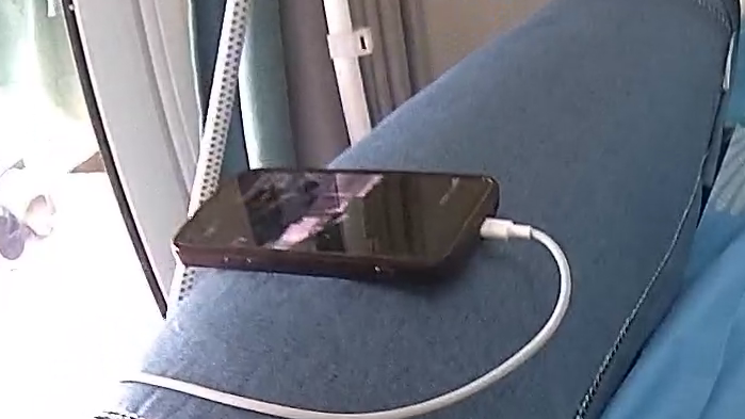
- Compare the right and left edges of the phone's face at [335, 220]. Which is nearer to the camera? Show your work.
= Normal (right, down, forward): [-0.21, -0.84, -0.51]
Result: the right edge
